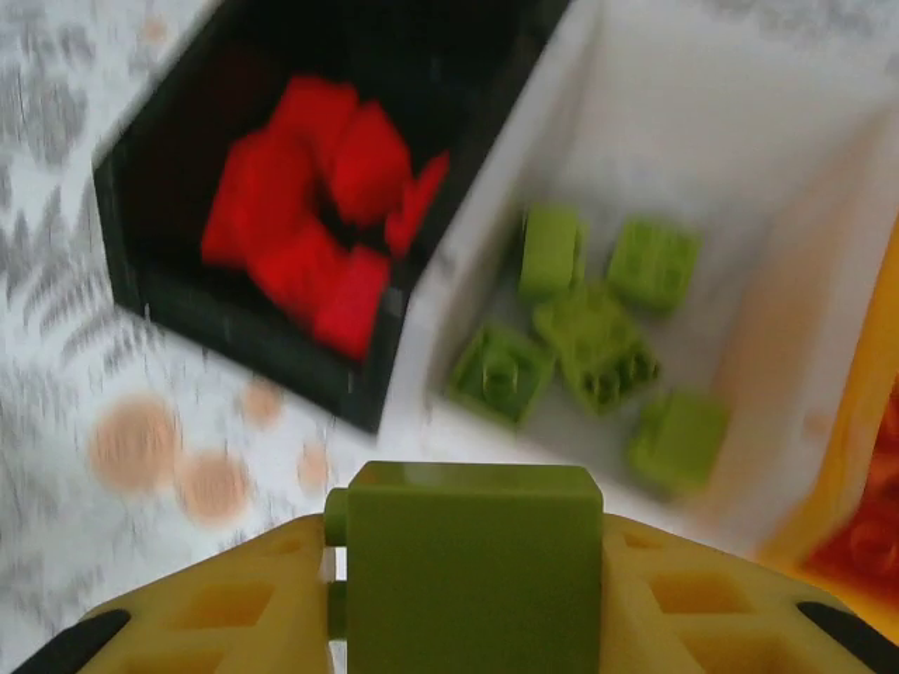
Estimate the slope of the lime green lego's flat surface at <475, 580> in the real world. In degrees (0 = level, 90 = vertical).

18 degrees

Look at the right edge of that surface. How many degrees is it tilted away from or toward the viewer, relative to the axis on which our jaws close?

toward the viewer by 1 degree

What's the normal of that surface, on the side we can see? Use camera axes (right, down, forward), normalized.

x=-0.03, y=0.04, z=-1.00

